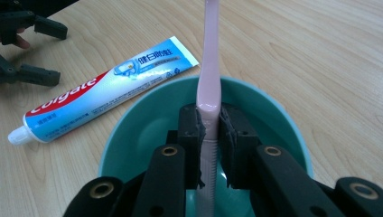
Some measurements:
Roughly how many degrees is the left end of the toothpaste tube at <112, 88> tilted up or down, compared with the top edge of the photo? 29° down
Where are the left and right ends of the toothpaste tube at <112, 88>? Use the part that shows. <11, 143> and <190, 46>
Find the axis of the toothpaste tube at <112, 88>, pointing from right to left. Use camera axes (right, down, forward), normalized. [-0.82, 0.52, -0.24]
